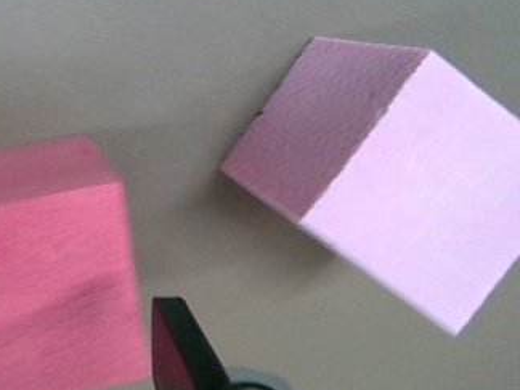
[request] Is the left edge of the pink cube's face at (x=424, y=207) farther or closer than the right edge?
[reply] closer
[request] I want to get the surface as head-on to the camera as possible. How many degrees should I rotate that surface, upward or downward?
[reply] turn it 19 deg up
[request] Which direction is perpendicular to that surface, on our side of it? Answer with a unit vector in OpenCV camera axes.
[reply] (0.40, 0.27, -0.88)
